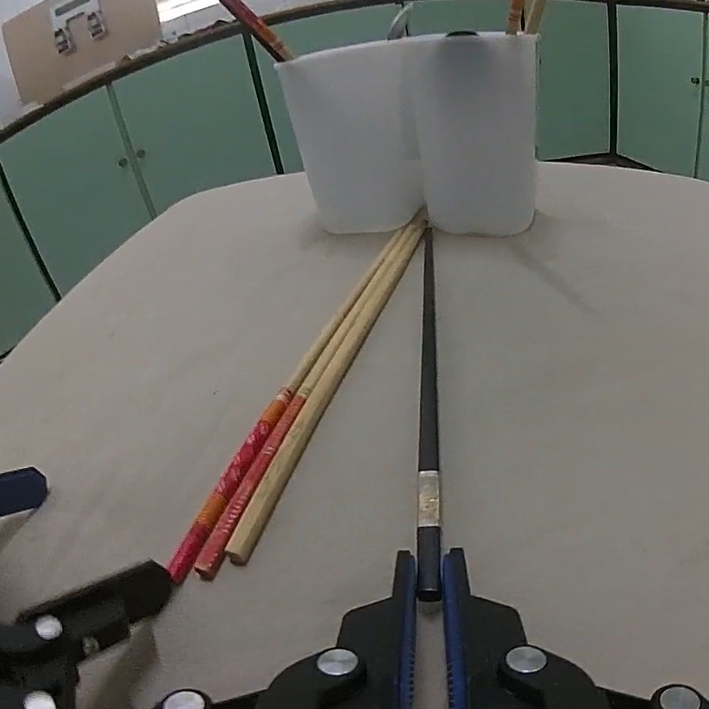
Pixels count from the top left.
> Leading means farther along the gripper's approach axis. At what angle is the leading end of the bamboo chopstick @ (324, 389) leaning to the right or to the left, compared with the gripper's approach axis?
To the right by 17 deg.
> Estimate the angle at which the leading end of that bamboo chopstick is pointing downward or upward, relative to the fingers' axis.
Upward by 33 deg.
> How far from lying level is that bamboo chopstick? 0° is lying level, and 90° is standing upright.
0 deg.
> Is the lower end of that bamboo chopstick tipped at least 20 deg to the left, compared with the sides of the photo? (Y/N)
Y
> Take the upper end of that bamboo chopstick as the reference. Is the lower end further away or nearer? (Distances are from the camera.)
Nearer.
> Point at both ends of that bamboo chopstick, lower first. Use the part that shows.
(233, 562) and (425, 222)
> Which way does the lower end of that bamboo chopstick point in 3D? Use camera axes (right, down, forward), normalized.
(-0.34, 0.61, -0.71)
